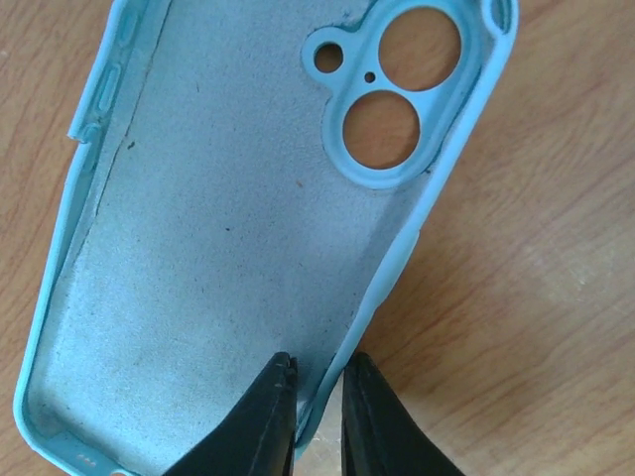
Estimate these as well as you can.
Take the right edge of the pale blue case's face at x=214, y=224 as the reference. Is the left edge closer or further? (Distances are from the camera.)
further

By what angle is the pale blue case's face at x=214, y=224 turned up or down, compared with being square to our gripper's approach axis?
up by 17 degrees

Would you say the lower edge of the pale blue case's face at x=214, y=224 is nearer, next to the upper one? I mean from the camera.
no

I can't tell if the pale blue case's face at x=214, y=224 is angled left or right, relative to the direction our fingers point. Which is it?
left

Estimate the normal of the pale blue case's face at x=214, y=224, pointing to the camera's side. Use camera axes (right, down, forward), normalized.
[-0.18, 0.18, -0.97]

